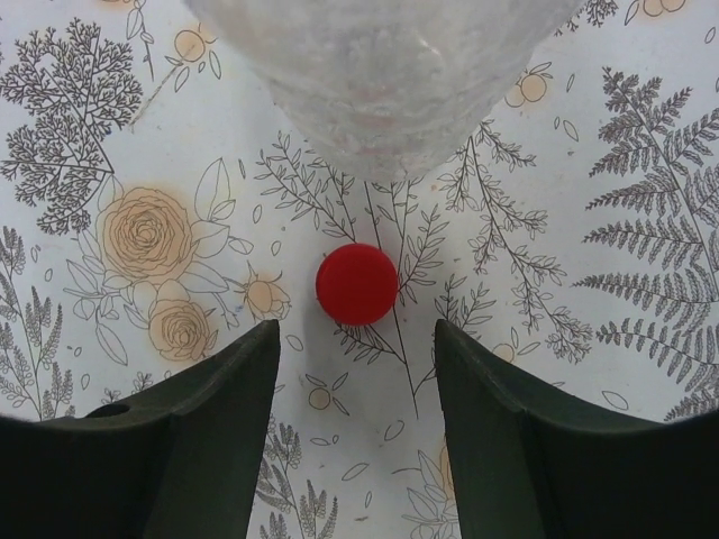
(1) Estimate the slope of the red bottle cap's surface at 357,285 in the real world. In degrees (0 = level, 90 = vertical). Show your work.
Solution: Normal (right, down, forward): x=-0.04, y=0.06, z=-1.00
Up: x=-0.05, y=0.08, z=-1.00
Result: 1 degree
